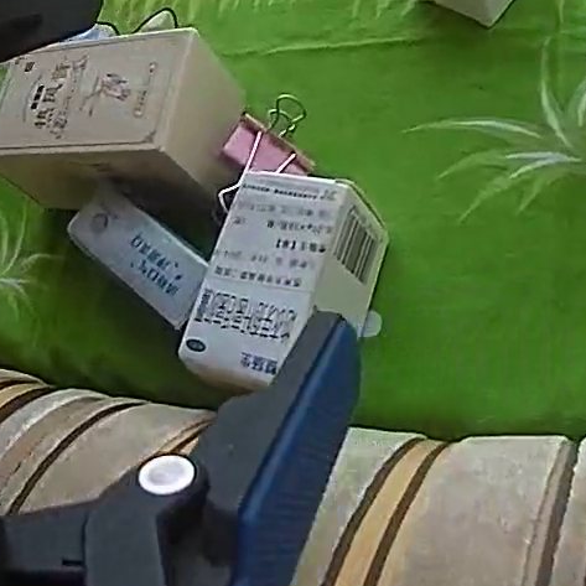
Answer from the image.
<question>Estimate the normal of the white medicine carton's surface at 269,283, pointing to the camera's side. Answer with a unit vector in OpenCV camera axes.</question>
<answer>[-0.43, -0.34, -0.83]</answer>
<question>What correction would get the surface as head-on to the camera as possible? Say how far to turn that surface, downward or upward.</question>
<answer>turn it 23° downward</answer>
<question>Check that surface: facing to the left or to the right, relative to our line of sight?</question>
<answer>to the left</answer>
